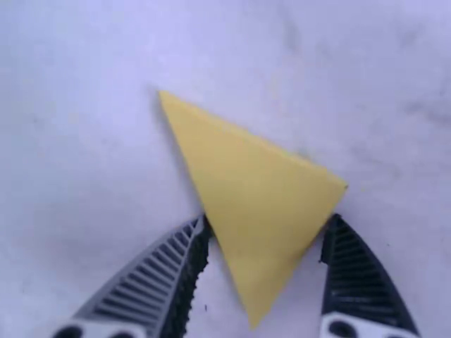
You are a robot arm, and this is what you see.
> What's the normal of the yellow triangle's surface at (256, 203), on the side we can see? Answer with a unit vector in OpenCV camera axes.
x=-0.06, y=0.28, z=-0.96
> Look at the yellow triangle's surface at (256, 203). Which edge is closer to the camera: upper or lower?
Upper
